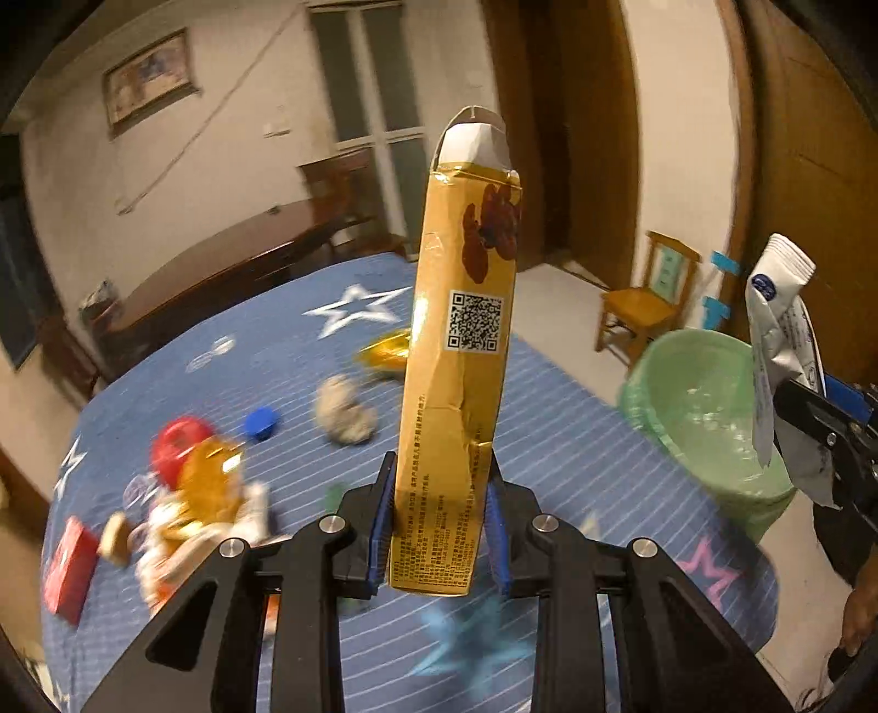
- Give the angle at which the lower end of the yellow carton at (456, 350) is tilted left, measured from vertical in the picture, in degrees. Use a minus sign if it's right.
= 6
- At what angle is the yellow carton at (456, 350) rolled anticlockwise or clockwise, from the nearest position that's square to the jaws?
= 5 degrees clockwise
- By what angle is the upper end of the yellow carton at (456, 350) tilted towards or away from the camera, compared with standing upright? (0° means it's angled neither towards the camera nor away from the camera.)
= 33 degrees away
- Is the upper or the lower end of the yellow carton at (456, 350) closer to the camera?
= upper
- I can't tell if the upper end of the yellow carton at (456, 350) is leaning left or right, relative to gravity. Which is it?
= right
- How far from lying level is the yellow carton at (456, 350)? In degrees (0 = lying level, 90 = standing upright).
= 54 degrees
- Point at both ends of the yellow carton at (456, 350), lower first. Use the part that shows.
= (428, 594) and (479, 107)
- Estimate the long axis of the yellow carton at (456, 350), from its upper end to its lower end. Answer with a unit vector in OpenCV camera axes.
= x=-0.10, y=0.99, z=0.11
